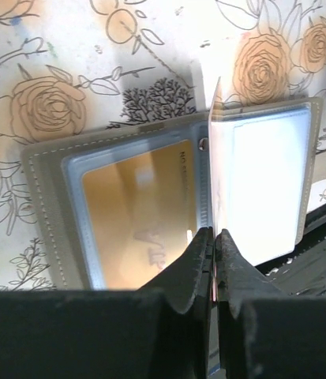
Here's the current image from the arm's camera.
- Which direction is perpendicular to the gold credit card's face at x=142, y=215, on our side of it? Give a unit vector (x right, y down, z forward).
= (0.44, 0.36, -0.82)
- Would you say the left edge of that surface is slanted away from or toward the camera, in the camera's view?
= toward the camera
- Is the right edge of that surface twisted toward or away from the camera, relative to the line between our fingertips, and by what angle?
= 34° away from the camera
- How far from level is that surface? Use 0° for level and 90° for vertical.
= 0°
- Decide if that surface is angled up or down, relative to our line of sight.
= down
